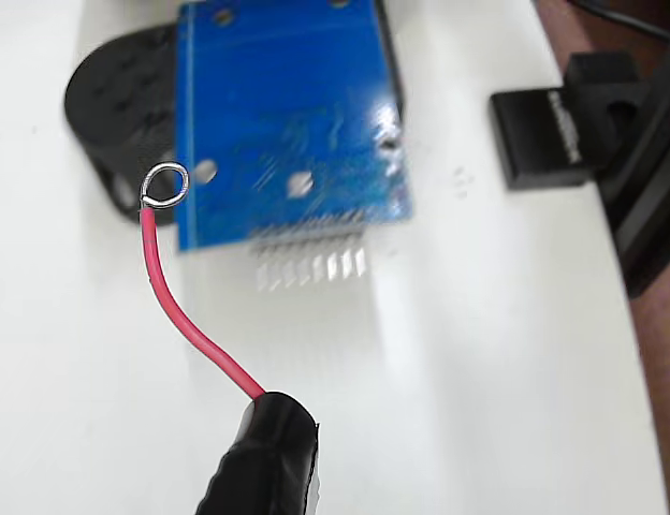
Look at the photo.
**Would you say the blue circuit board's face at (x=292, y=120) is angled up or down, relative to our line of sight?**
up

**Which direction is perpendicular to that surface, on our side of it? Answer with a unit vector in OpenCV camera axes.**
(-0.04, -0.40, -0.92)

